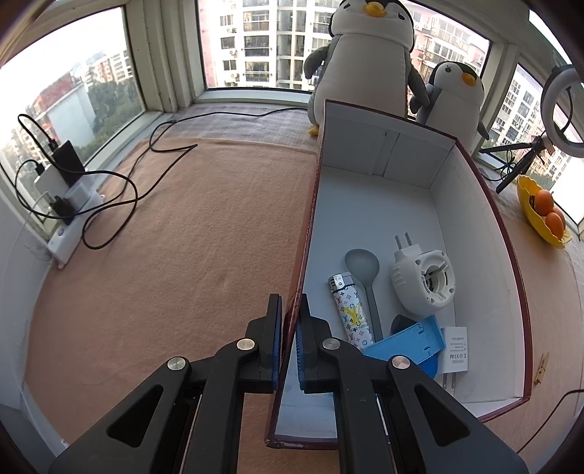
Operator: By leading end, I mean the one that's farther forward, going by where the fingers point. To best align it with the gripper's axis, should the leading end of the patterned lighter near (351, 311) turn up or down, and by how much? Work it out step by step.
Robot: Ends: upper (339, 273); lower (363, 349)
Axis, lower to upper (right, down, forward): (-0.21, -0.81, 0.54)
Fingers: (-0.03, -0.24, 0.97)
Result: turn it 42° down
